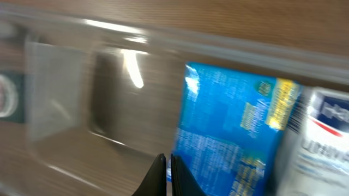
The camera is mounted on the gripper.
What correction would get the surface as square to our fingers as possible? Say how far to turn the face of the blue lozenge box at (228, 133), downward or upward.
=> Turn it 18 degrees down.
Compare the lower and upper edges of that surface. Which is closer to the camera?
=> Upper.
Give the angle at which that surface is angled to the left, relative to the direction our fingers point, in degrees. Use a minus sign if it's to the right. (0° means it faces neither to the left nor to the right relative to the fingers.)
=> 15
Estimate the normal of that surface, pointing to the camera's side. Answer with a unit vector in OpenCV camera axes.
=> x=-0.24, y=0.11, z=-0.96
